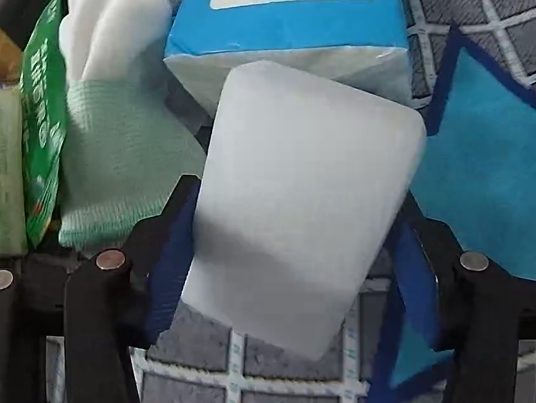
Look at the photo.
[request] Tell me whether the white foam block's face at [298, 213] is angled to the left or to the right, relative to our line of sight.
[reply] Left
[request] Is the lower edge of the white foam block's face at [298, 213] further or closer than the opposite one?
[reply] Further
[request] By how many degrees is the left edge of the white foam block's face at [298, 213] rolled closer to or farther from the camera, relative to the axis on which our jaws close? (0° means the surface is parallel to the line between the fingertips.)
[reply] 15 degrees farther
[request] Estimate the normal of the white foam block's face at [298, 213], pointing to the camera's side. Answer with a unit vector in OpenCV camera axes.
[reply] [-0.32, 0.28, -0.91]
